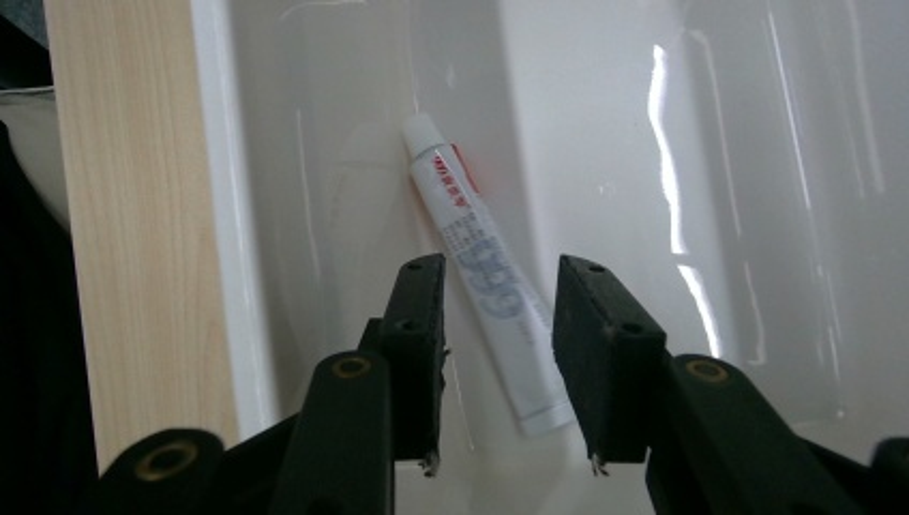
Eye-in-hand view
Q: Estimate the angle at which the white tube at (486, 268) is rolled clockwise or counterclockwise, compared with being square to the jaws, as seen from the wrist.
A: counterclockwise by 25°
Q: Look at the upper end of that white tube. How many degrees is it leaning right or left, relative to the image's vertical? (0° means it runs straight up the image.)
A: left by 24°
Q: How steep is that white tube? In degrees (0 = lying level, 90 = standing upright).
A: 3°
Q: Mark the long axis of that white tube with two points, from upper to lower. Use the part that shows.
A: (418, 114) and (555, 427)
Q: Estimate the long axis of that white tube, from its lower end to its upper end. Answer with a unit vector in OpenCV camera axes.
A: [-0.40, -0.92, 0.04]
